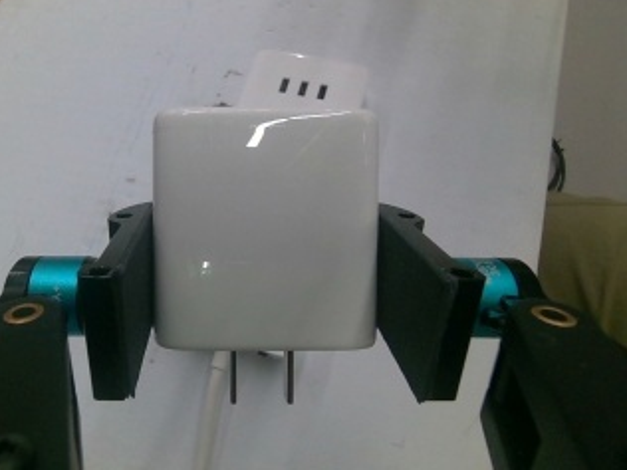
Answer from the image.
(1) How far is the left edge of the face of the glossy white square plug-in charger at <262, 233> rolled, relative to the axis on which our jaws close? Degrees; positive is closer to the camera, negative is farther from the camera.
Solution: -1
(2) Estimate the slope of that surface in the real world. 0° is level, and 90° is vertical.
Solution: 23 degrees.
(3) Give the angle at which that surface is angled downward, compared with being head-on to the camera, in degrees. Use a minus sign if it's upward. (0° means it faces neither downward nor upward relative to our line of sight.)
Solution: 2
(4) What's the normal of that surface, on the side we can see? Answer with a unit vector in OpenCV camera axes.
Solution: [0.18, 0.03, -0.98]
